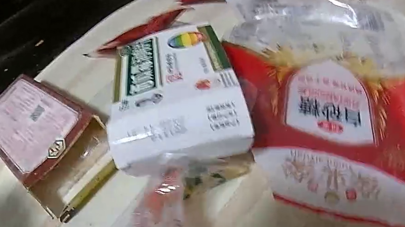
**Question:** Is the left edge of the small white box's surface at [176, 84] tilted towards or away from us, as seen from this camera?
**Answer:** away

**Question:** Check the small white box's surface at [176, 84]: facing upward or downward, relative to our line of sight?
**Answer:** up

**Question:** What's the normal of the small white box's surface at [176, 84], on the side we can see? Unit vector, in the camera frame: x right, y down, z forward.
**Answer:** (-0.16, -0.69, -0.71)

